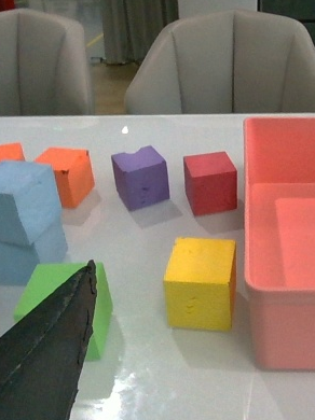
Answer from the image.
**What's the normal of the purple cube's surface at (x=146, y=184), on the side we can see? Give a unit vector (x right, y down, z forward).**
[0.37, 0.51, -0.78]

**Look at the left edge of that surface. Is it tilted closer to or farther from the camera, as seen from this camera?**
closer to the camera

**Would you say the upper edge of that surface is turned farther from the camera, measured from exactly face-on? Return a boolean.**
false

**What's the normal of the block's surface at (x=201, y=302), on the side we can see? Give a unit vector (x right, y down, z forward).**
[-0.23, 0.59, -0.77]

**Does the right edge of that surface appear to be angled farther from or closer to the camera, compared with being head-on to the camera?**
closer to the camera

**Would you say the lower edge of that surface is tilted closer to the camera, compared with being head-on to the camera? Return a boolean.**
false

